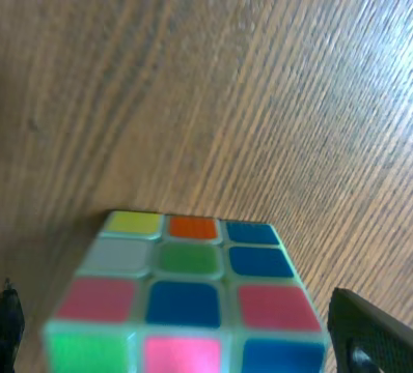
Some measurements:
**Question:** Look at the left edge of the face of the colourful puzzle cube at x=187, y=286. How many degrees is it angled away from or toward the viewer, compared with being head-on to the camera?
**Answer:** 5° toward.

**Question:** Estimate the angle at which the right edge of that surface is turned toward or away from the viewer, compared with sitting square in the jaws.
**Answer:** 1° away.

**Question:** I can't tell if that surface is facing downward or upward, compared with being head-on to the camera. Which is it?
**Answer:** Up.

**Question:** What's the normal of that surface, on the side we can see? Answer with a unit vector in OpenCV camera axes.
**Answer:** (0.06, -0.95, -0.32)

